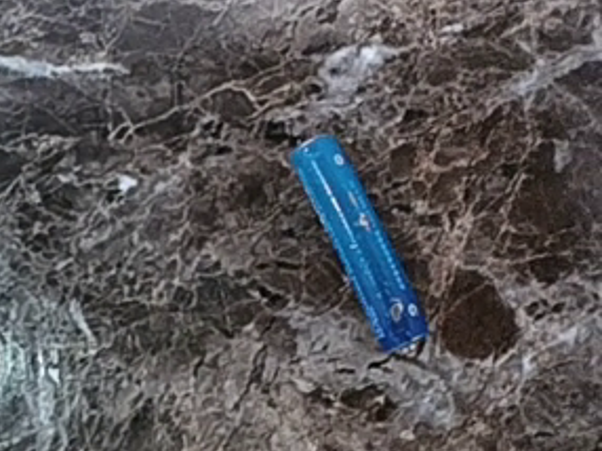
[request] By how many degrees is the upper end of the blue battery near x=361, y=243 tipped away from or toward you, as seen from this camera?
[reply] away from me by 7 degrees
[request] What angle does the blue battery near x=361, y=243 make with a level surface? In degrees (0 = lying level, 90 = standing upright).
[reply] 0 degrees
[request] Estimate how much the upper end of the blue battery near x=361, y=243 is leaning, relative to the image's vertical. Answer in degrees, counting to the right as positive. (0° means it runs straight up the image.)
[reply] -26
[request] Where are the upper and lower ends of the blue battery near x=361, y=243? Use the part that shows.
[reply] x=308, y=141 and x=408, y=348
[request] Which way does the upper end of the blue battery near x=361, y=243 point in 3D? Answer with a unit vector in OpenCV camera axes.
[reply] x=-0.45, y=-0.88, z=0.18
